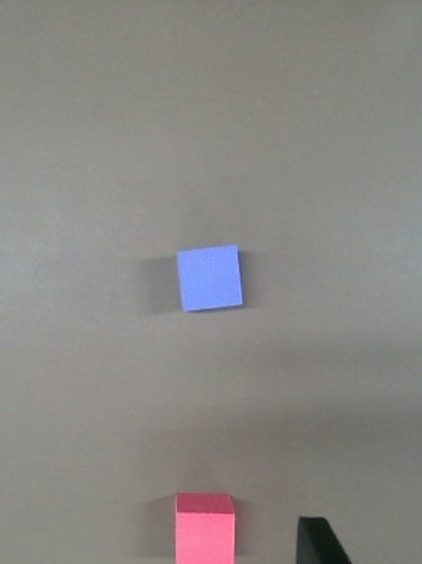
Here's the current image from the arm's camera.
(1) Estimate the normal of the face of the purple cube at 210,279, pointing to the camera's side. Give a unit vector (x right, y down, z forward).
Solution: [0.08, 0.00, -1.00]
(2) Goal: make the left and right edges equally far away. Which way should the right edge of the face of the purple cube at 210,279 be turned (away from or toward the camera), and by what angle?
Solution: Turn it 5° toward the camera.
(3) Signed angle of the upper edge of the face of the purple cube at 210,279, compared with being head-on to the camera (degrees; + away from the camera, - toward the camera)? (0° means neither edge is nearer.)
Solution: 0
